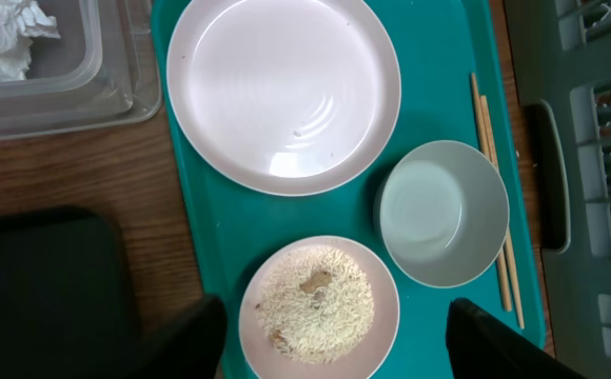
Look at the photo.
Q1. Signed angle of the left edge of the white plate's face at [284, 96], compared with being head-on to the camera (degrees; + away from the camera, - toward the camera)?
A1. -7

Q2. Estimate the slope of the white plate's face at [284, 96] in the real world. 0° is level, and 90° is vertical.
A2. 1 degree

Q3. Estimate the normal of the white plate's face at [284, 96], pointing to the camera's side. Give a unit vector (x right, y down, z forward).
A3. [0.17, -0.02, -0.99]

